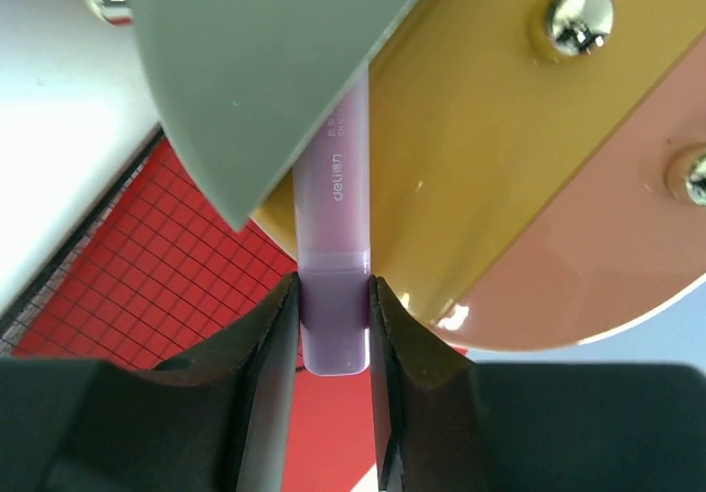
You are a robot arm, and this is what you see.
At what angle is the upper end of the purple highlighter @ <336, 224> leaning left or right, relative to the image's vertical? Right by 3°.
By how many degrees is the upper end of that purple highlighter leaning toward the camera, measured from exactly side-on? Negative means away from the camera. 11
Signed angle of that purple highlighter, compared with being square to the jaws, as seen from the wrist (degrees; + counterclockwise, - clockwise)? -3
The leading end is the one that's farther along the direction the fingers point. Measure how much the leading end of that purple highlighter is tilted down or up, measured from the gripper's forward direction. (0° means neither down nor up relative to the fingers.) Up by 50°.
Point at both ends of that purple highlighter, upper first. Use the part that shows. <343, 71> and <329, 375>
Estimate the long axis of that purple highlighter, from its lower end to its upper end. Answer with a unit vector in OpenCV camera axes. (0.05, -0.98, -0.21)
